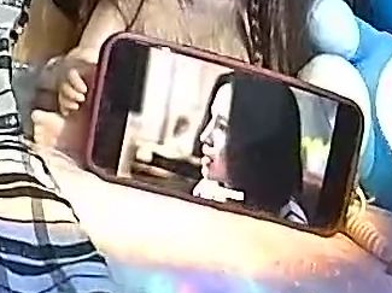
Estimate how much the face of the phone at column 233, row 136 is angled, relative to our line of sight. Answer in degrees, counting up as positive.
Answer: -6
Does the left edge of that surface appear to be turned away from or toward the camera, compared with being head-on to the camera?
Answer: toward
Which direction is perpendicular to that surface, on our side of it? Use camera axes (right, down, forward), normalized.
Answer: x=0.31, y=0.11, z=-0.94
